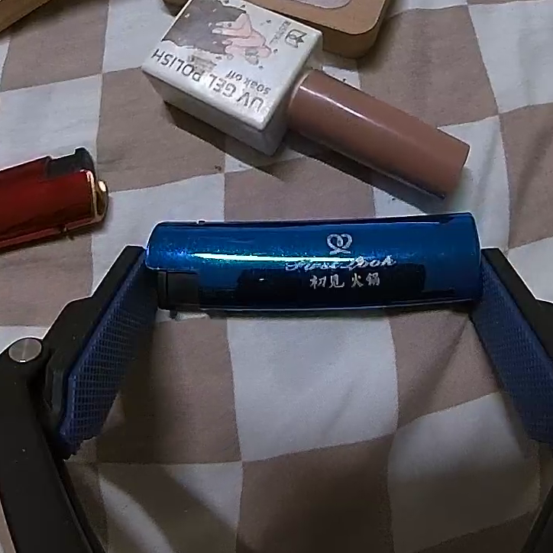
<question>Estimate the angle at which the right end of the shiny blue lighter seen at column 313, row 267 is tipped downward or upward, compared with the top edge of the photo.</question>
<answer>Upward by 3 degrees.</answer>
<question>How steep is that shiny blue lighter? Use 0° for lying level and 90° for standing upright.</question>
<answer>2 degrees.</answer>
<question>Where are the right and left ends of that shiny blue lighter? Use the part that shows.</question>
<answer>column 480, row 253 and column 146, row 269</answer>
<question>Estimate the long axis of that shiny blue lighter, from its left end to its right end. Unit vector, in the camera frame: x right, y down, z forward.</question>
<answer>(0.99, -0.04, -0.10)</answer>
